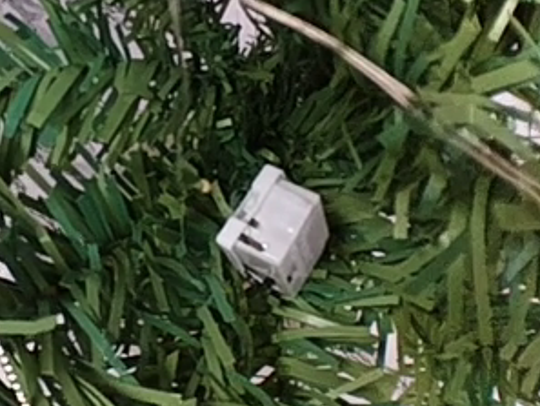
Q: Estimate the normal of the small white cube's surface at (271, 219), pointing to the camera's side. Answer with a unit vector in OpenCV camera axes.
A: x=0.07, y=-0.34, z=-0.94
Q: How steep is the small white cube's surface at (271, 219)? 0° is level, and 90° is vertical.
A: 16 deg
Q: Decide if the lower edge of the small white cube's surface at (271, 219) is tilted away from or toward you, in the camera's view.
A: toward me
